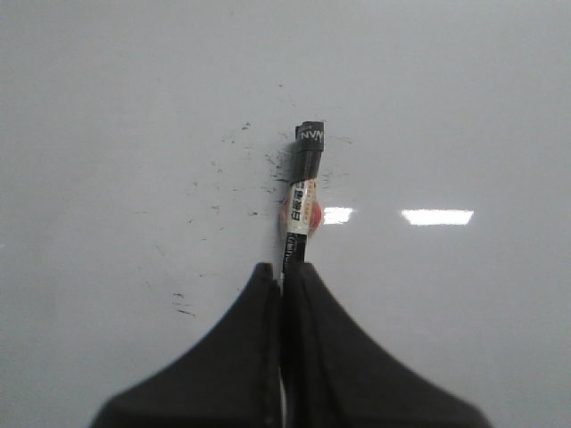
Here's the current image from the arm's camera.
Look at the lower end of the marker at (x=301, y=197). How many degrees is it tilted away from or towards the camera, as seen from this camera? 0°
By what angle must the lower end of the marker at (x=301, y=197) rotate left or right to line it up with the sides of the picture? Turn it 8° right
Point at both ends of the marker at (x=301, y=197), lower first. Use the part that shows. (x=291, y=273) and (x=311, y=121)
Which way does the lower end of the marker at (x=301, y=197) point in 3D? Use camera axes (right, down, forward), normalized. x=-0.13, y=0.99, z=0.05
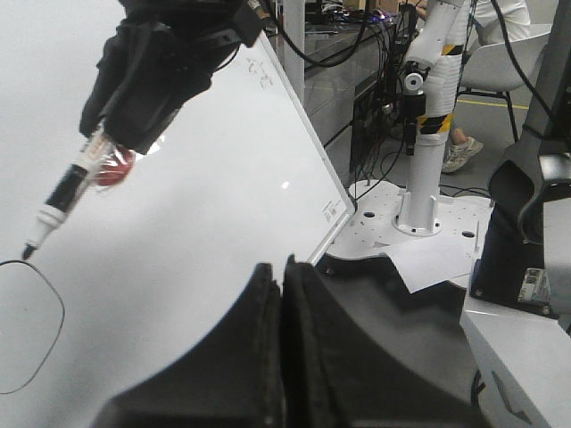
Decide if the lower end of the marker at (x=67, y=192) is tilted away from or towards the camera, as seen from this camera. Towards the camera
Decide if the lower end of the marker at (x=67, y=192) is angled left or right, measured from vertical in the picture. Left
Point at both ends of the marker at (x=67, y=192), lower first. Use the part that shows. (x=23, y=259) and (x=108, y=129)
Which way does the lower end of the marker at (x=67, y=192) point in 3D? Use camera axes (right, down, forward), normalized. x=-0.39, y=0.87, z=-0.30
